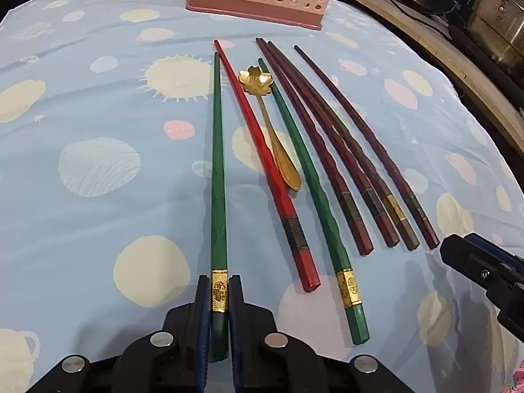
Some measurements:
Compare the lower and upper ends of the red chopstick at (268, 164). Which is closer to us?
Lower.

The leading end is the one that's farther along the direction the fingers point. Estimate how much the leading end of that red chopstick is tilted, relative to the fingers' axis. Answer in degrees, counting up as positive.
44

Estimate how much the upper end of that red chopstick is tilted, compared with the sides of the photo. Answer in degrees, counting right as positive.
-21

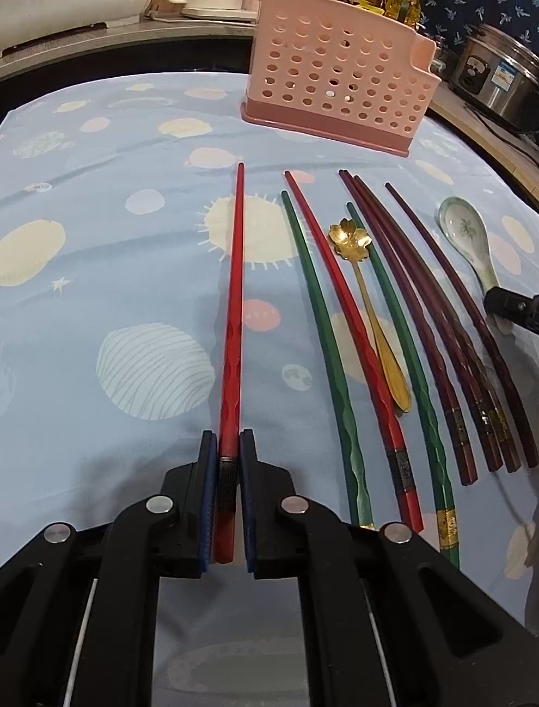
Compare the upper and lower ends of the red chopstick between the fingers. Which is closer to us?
Lower.

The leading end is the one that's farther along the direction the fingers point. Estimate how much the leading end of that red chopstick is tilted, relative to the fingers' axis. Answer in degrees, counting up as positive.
44

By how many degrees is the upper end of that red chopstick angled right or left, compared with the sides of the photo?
2 deg right.

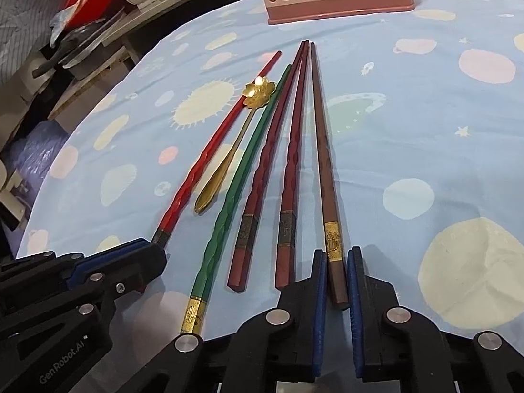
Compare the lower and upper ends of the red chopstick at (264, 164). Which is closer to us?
Lower.

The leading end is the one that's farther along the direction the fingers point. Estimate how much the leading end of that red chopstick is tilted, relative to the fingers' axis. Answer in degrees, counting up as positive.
38

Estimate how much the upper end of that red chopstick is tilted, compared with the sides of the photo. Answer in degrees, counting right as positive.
16

